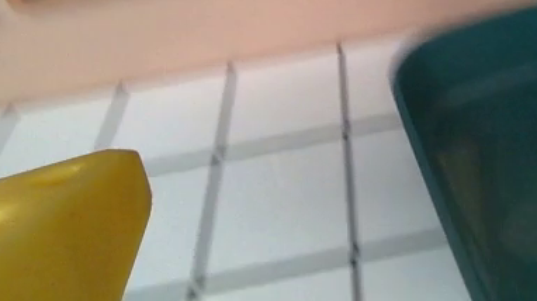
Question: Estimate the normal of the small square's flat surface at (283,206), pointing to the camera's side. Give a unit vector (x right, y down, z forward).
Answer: x=-0.28, y=-0.61, z=-0.74

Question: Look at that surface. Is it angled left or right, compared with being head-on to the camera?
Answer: Left.

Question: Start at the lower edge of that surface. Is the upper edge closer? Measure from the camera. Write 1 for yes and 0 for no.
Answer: 0

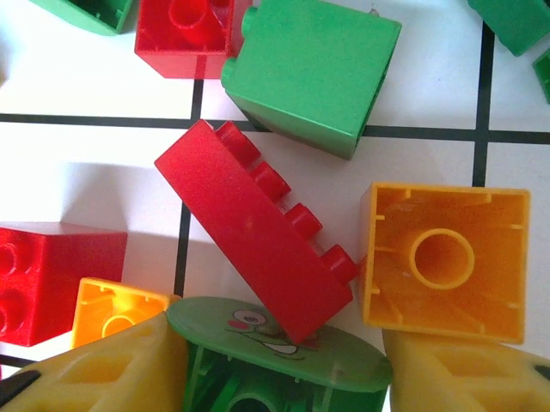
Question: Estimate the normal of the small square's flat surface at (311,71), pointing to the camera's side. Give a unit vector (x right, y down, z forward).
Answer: x=-0.17, y=-0.03, z=-0.98

